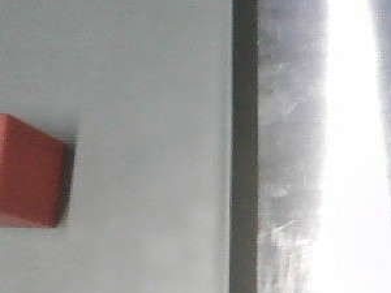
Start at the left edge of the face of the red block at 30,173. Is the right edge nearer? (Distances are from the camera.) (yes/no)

no

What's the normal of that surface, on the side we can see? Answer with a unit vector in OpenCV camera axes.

x=0.92, y=0.01, z=-0.40

